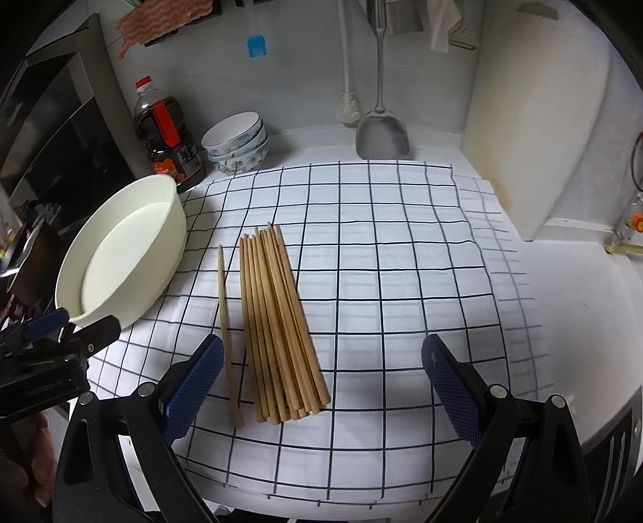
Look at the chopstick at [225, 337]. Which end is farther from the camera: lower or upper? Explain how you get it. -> Ends: upper [221, 245]; lower [239, 428]
Axis, lower to upper (right, down, forward): [-0.25, -0.78, 0.57]
Result: Upper.
